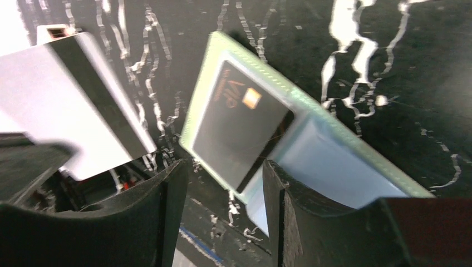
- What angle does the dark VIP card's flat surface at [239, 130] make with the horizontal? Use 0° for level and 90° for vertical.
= 2°
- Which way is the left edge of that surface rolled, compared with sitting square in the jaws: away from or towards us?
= away from us
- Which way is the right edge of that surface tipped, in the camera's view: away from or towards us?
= towards us
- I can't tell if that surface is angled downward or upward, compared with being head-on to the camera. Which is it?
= downward
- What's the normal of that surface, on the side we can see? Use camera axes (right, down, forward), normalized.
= (-0.62, 0.35, -0.70)
